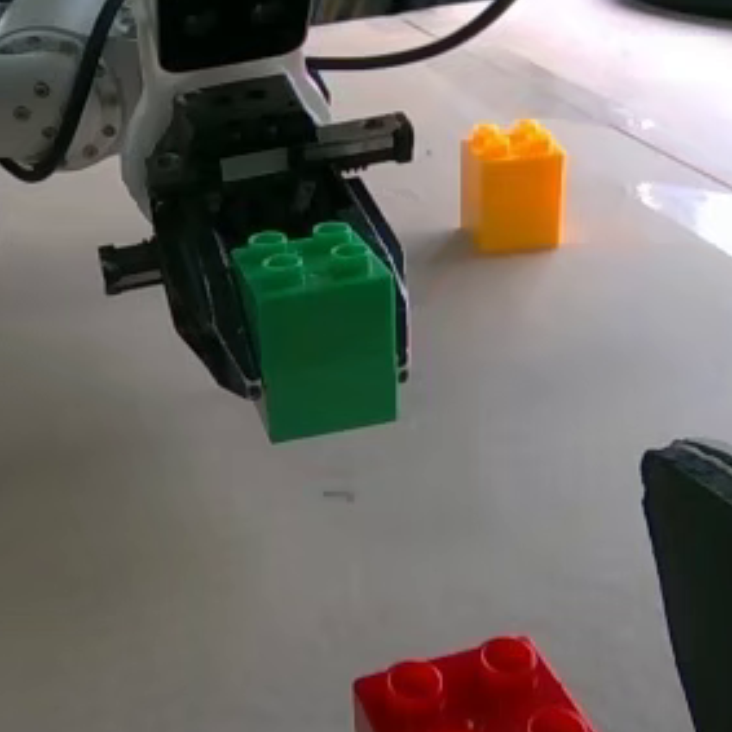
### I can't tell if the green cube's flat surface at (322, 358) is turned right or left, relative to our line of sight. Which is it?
right

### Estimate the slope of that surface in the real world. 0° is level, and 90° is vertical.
90 degrees

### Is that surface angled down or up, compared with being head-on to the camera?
down

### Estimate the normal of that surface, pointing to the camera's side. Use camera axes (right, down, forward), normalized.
x=0.23, y=0.48, z=-0.85

